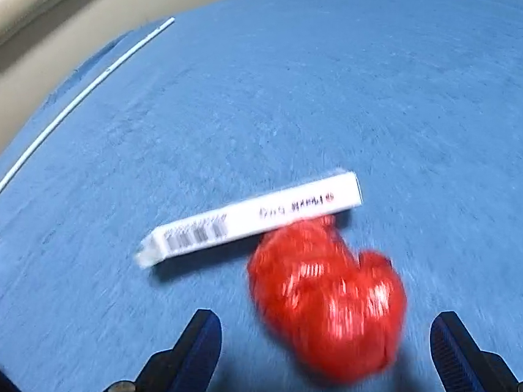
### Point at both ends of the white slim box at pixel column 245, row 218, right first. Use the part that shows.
column 360, row 188 and column 132, row 250

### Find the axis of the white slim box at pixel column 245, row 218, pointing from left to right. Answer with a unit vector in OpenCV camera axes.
x=0.96, y=-0.26, z=-0.11

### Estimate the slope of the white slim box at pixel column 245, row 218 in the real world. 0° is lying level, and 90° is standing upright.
3 degrees

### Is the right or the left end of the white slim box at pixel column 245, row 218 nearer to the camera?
Right

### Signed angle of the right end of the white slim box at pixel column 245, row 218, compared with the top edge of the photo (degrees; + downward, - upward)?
-15

